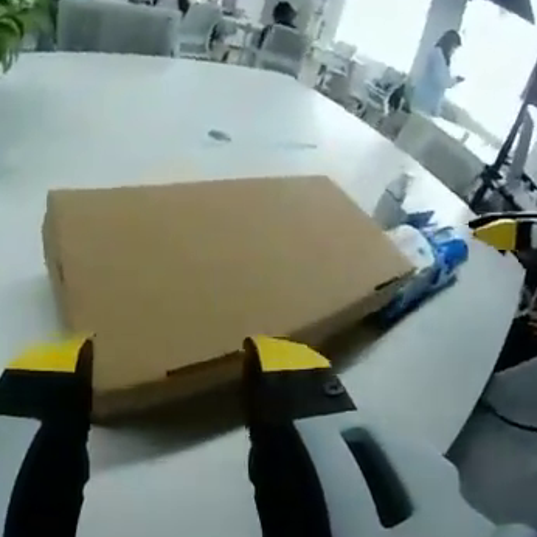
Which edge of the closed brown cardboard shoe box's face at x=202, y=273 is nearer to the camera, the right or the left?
Left.
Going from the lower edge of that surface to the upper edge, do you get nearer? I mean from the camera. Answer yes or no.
No.
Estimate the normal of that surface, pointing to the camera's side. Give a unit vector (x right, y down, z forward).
(0.36, -0.62, -0.70)
